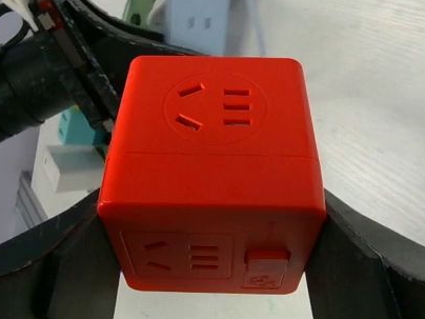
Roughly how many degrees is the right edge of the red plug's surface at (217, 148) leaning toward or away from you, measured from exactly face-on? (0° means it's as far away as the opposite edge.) toward by 1 degree
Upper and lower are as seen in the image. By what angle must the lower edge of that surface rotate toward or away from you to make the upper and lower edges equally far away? turn it away from me by 35 degrees
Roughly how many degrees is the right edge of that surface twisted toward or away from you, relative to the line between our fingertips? toward by 1 degree
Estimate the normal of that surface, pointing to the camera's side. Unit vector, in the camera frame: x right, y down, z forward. (-0.03, -0.55, -0.84)
